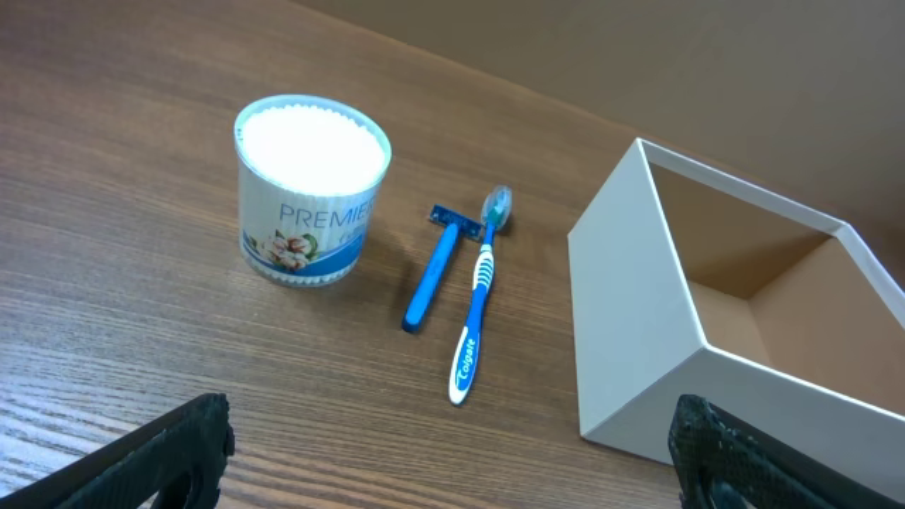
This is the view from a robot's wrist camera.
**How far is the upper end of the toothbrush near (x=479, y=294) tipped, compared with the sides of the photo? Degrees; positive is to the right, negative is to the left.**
11

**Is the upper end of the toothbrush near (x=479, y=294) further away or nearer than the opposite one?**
further away

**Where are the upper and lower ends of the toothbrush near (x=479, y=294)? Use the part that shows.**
(x=499, y=185) and (x=458, y=405)

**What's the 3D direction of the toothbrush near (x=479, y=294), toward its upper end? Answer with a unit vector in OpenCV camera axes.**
(0.18, -0.68, 0.71)

